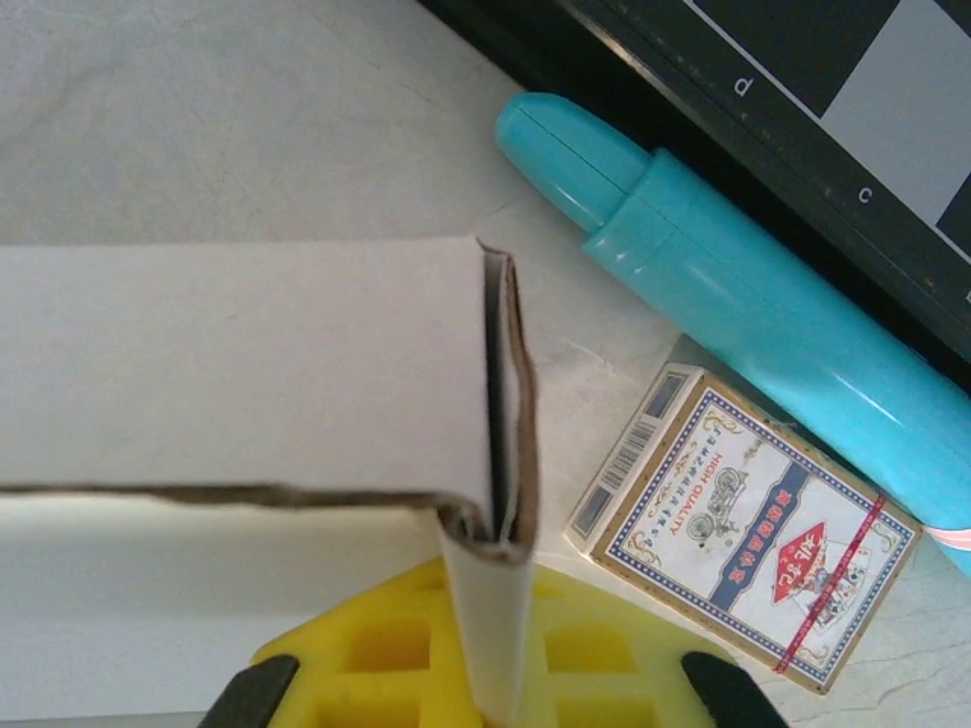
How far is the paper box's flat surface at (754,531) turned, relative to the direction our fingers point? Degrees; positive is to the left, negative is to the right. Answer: -11
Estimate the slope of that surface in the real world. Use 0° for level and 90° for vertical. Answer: 1 deg
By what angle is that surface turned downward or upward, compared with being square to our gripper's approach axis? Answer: 22 deg up
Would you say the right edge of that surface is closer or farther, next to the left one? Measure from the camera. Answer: Farther
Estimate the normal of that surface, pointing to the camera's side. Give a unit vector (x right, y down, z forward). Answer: (0.18, 0.06, -0.98)
